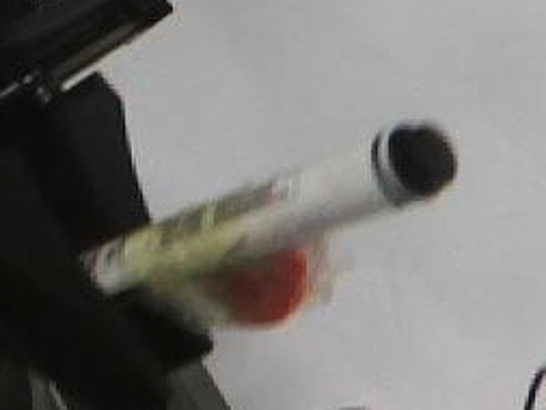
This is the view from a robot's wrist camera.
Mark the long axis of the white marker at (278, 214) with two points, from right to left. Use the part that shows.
(451, 149) and (93, 284)
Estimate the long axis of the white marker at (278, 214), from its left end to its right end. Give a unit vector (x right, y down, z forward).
x=0.78, y=-0.30, z=-0.55
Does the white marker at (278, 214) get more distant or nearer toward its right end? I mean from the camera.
Nearer.
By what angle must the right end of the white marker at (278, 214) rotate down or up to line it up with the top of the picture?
Turn it down by 21 deg.
